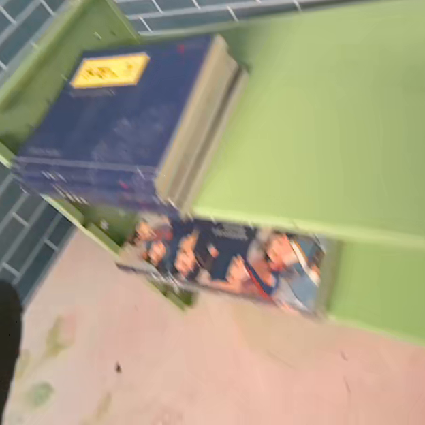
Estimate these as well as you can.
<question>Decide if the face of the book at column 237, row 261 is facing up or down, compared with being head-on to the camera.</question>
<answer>up</answer>
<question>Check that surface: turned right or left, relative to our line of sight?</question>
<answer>left</answer>
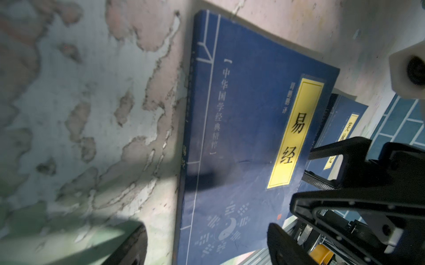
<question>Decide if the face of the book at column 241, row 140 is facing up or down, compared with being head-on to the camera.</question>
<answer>down</answer>
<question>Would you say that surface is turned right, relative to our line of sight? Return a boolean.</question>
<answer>true</answer>
